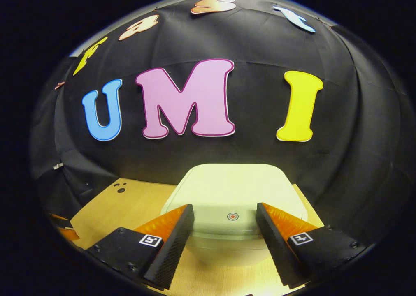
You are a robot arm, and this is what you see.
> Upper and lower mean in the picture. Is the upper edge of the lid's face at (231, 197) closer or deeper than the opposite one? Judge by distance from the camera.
deeper
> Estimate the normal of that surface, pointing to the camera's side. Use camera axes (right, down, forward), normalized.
x=-0.03, y=-0.94, z=-0.35
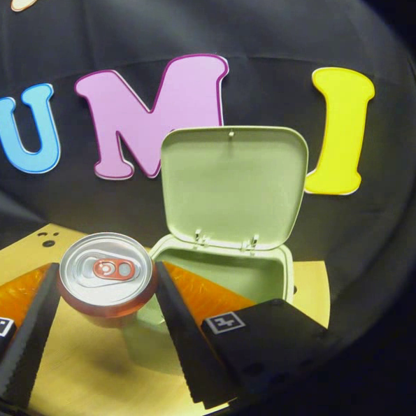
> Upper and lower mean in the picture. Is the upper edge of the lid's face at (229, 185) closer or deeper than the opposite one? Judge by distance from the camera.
closer
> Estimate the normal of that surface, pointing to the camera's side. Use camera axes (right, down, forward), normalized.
x=-0.20, y=0.50, z=-0.84
